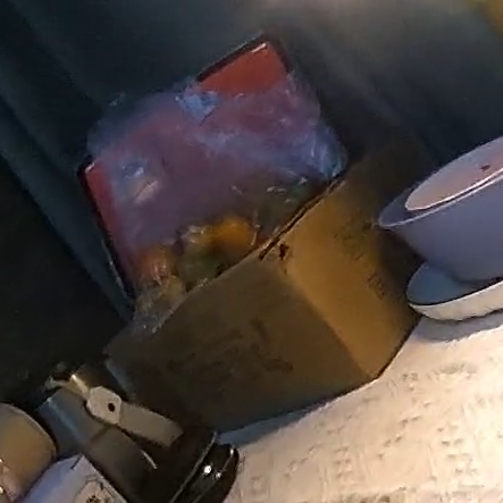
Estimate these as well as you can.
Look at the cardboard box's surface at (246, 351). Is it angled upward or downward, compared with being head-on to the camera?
down
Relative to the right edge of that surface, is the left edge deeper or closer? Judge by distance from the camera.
deeper
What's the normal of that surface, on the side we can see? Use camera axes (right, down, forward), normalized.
[-0.47, 0.53, -0.71]
